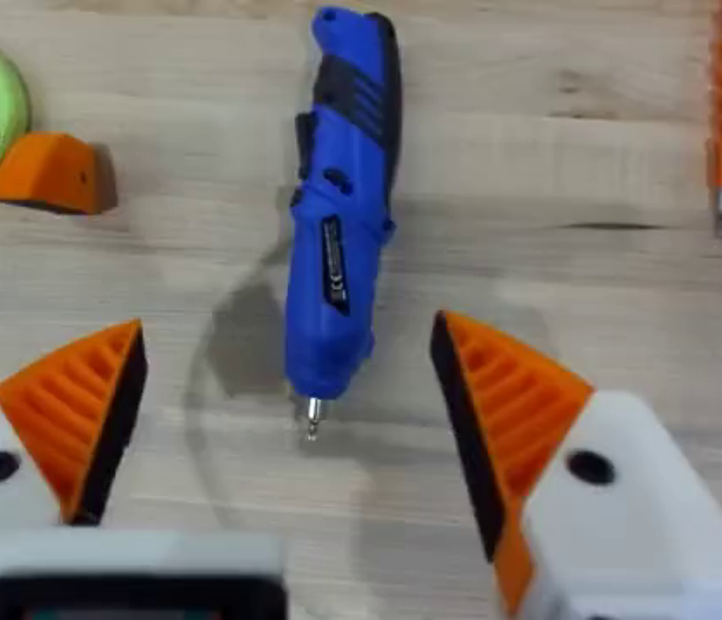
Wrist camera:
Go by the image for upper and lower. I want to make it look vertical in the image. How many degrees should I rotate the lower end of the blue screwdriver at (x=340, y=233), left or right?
Turn it right by 8°
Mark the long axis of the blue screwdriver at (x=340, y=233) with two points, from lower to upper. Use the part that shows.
(x=313, y=440) and (x=371, y=10)
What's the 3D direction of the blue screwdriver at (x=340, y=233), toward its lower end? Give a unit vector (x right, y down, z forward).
[-0.13, 0.99, 0.01]
